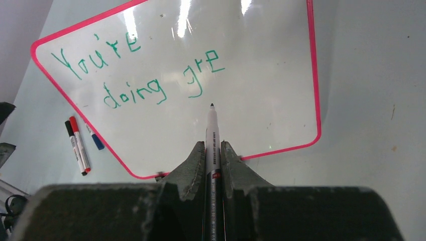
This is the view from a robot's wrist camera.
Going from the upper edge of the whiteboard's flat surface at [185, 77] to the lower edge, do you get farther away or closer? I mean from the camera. farther away
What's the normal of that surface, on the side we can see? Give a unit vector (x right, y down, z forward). [-0.03, 0.60, -0.80]
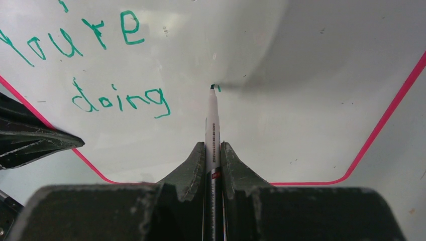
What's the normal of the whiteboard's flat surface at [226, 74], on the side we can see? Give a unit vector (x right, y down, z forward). [-0.07, 0.73, -0.68]
